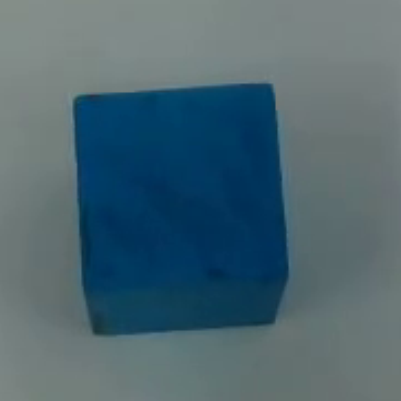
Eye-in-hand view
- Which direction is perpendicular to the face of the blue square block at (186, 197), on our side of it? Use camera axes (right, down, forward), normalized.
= (-0.01, -0.33, -0.94)
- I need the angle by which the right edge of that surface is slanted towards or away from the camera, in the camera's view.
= 1 degree towards
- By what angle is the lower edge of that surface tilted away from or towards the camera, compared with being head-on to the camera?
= 20 degrees towards
